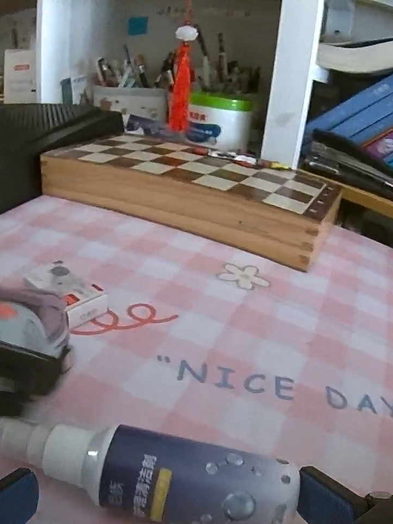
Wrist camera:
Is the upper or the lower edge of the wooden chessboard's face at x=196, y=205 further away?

The lower edge

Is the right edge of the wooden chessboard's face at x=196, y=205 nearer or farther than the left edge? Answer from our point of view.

Nearer

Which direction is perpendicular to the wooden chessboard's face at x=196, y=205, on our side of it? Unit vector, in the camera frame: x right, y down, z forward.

x=-0.42, y=0.30, z=-0.86

